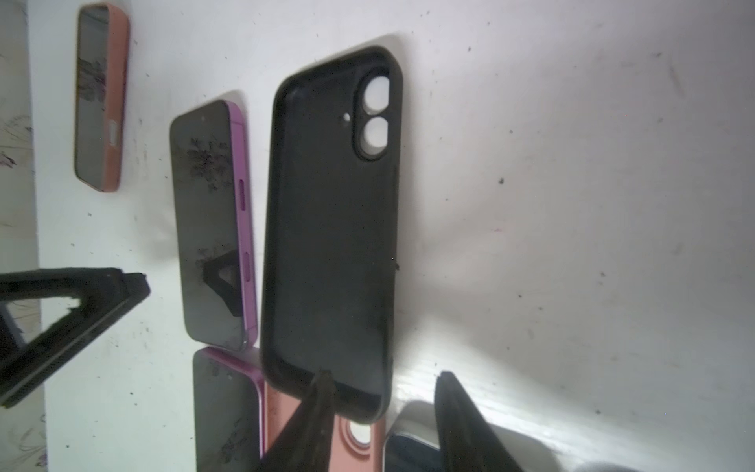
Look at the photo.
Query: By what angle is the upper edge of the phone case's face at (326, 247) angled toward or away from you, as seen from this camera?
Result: 5 deg toward me
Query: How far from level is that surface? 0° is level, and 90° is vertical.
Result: 1 deg
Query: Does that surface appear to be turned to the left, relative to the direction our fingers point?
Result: Yes
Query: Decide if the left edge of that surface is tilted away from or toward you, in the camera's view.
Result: Away from me
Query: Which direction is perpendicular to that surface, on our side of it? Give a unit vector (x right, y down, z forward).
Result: [-0.47, 0.03, -0.88]
